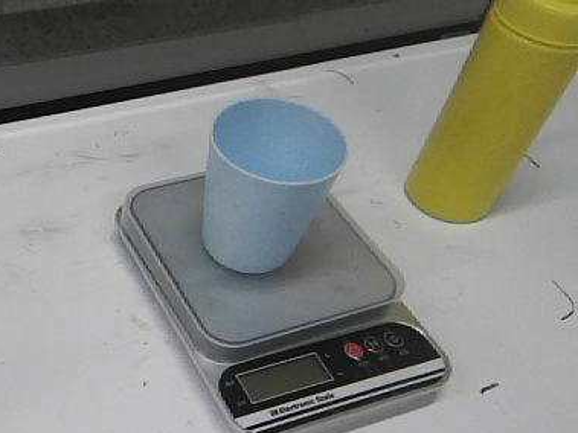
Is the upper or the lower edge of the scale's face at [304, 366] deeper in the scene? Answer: upper
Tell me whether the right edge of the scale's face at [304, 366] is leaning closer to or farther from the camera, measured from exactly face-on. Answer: farther
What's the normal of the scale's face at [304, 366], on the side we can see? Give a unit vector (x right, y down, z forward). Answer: [0.30, -0.65, -0.70]
